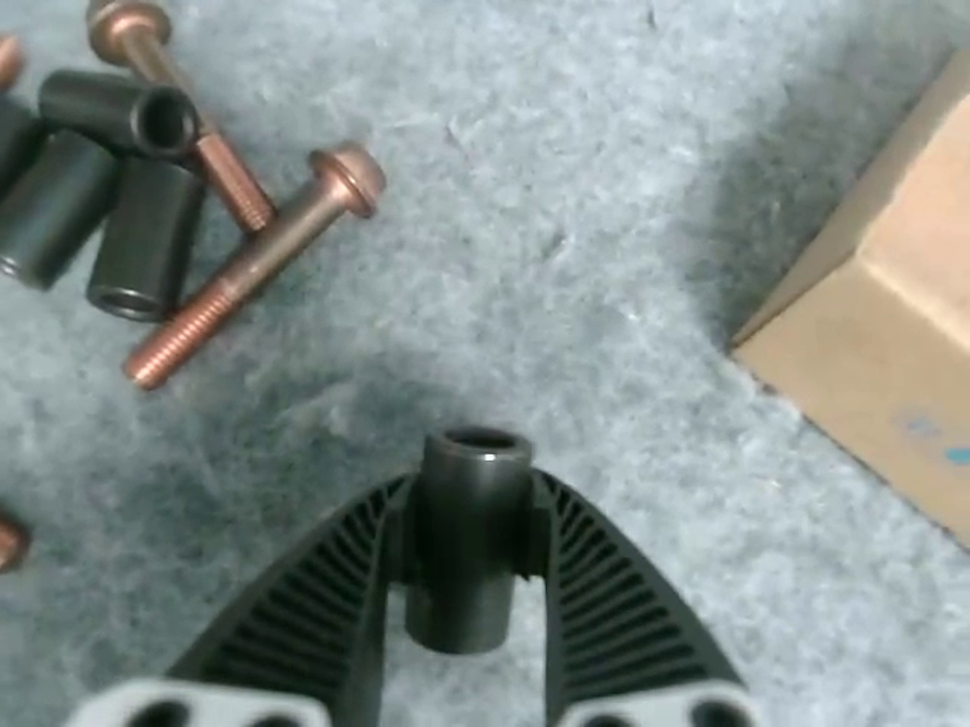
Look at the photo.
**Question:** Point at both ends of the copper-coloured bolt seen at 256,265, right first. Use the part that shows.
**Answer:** 369,154 and 135,383

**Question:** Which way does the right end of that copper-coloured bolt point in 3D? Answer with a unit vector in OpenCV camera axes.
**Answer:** x=0.63, y=-0.74, z=0.23

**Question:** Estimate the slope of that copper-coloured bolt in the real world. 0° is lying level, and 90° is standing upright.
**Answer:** 5 degrees

